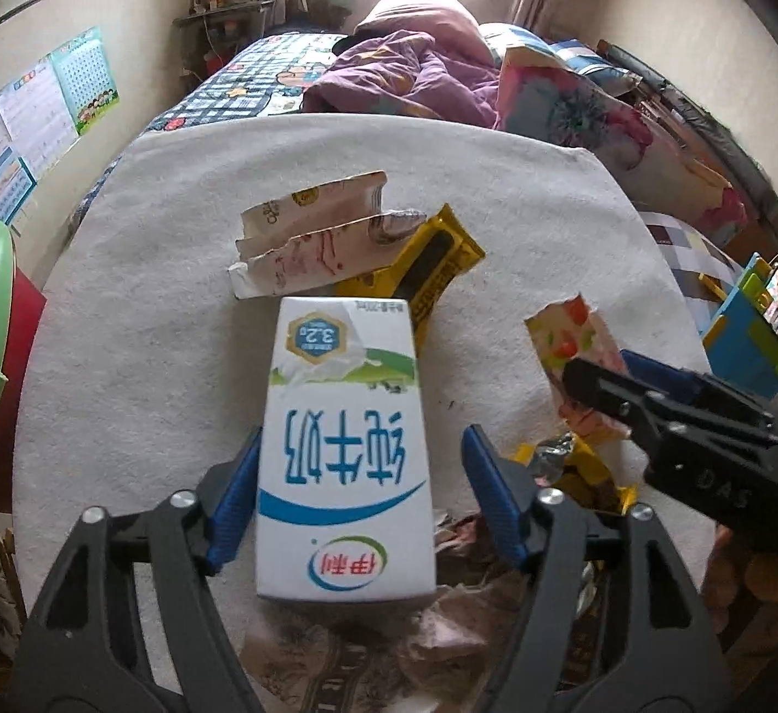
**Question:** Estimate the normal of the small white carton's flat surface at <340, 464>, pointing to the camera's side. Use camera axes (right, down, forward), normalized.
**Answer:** [0.11, -0.55, -0.83]

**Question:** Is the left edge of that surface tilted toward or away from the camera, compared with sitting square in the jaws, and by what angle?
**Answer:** Toward by 3 deg.

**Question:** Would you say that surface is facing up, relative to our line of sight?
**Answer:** Yes.

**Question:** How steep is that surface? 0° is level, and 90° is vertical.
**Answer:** 10 deg.

